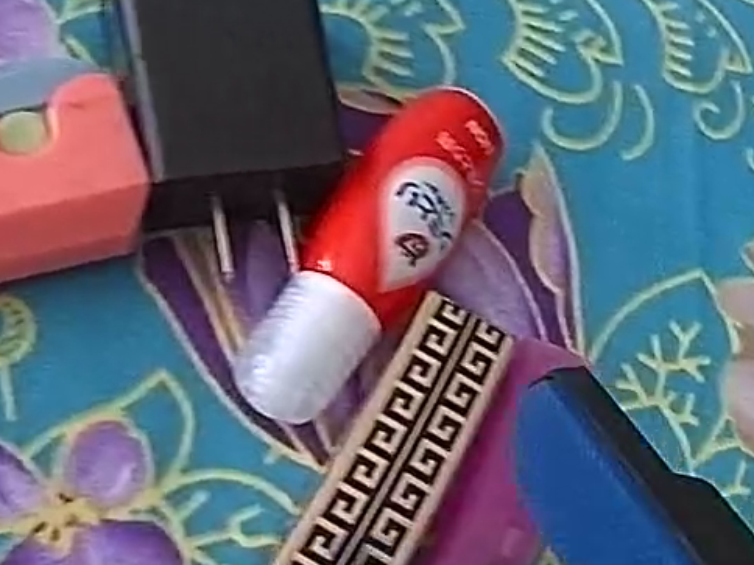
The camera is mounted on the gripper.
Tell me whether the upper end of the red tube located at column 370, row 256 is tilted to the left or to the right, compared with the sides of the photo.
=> To the right
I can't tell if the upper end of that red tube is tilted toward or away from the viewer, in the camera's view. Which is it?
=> Away from the viewer
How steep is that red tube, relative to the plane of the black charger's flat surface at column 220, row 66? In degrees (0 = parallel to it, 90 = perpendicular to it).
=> 1°
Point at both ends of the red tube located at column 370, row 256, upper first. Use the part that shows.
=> column 465, row 91 and column 268, row 417
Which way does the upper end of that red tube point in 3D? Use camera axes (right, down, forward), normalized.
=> [0.47, -0.79, 0.39]
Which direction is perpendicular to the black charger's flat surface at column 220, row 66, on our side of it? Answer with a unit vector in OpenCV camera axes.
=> [0.31, -0.25, -0.92]
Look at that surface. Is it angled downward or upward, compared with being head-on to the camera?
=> Upward
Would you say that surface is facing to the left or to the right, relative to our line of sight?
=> To the right
